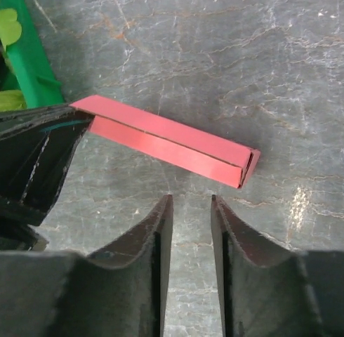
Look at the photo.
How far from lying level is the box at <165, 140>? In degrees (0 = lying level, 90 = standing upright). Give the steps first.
Ends: right <251, 174>; left <70, 103>
Axis, left to right (right, down, forward): [0.90, 0.37, -0.23]
Up: [-0.33, 0.04, -0.94]
Result: 4 degrees
